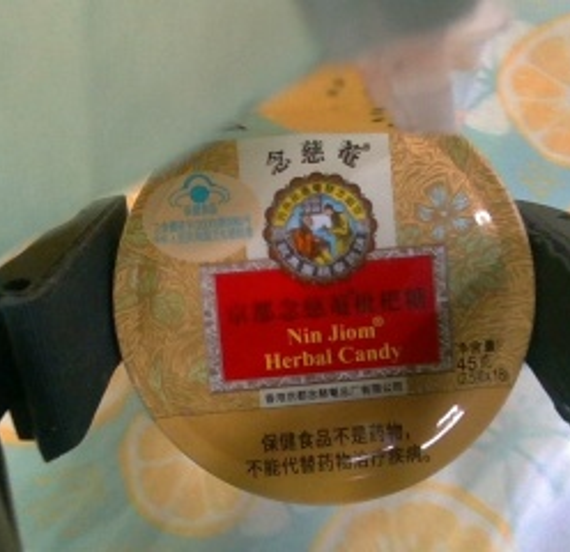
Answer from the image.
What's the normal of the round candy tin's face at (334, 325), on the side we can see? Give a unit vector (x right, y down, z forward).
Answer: [0.03, 0.05, -1.00]
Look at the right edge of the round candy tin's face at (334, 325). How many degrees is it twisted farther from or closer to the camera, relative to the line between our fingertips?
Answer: 1 deg farther
